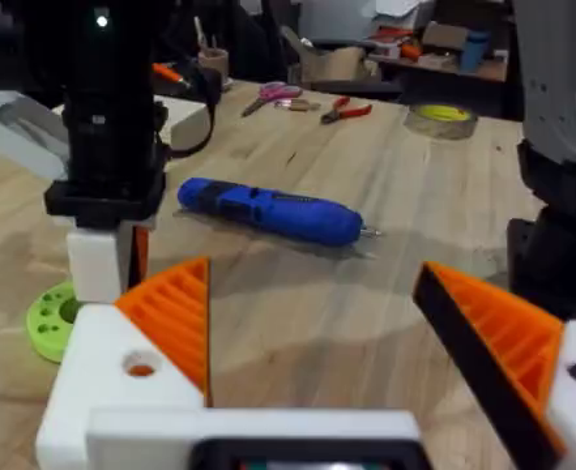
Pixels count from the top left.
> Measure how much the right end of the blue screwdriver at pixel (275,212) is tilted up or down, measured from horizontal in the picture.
Down by 12 degrees
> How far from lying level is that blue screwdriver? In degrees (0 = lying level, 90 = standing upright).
2 degrees
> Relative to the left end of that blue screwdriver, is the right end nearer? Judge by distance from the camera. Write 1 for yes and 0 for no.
1
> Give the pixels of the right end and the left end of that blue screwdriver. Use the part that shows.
(379,234) and (178,191)
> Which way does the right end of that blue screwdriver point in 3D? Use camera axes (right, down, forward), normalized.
x=0.94, y=0.23, z=-0.24
